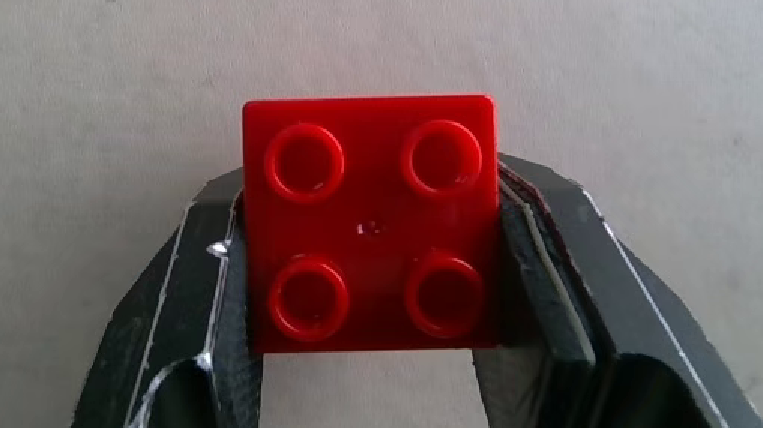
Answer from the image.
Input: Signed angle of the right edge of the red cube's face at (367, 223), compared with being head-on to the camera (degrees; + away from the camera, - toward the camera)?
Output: 4
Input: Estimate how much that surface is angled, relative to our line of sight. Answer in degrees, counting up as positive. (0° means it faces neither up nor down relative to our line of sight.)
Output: -7
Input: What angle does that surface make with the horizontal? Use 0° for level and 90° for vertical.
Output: 11 deg.
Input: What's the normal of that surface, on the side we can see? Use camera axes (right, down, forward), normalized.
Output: [0.09, 0.10, -0.99]
